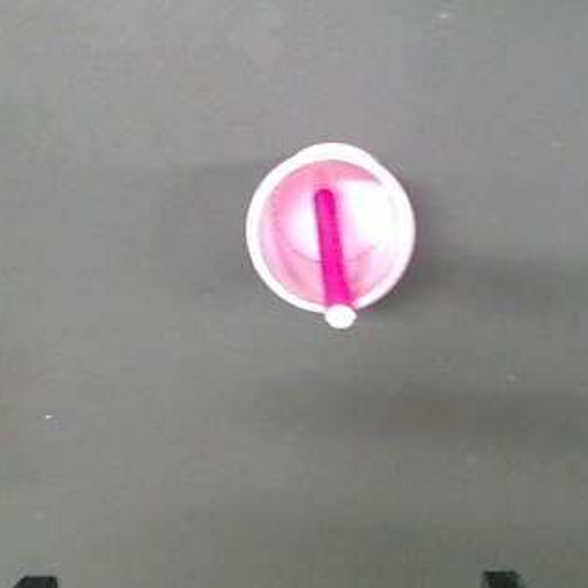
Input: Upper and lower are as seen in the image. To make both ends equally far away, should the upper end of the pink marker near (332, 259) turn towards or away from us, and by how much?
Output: Turn it towards us by 42°
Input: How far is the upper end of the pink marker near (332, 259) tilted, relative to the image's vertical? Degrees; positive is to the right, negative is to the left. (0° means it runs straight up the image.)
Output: -8
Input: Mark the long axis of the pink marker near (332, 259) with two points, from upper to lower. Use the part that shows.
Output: (322, 189) and (341, 328)
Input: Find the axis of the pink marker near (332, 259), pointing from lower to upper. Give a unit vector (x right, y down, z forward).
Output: x=-0.07, y=-0.77, z=0.63
